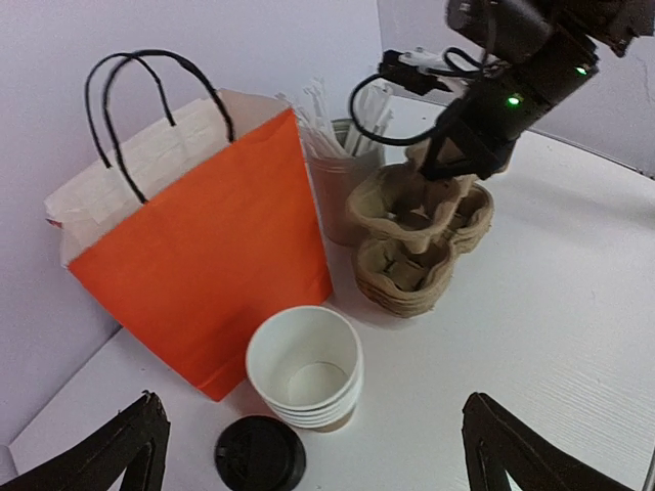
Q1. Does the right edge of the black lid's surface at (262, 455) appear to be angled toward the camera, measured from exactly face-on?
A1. Yes.

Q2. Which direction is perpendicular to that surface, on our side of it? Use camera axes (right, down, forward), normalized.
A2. [-0.16, -0.63, -0.76]

